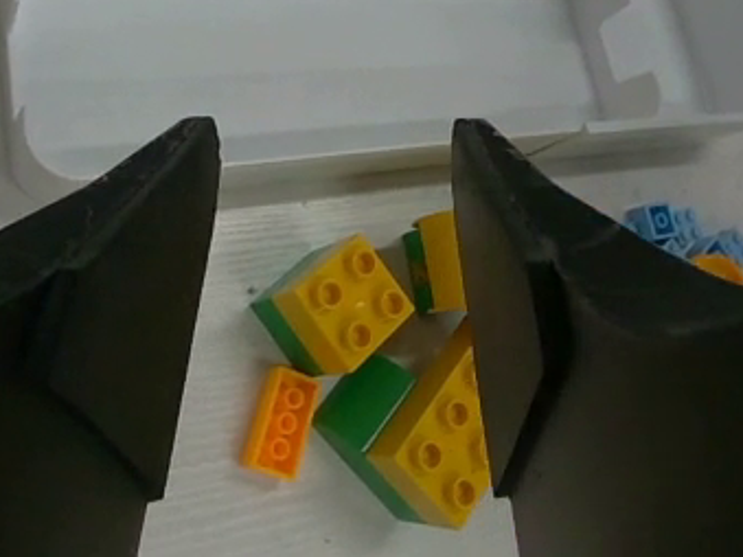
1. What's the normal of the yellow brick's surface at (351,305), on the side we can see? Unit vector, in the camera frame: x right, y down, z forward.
x=0.46, y=-0.14, z=-0.87
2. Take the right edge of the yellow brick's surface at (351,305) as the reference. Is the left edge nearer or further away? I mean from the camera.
Nearer
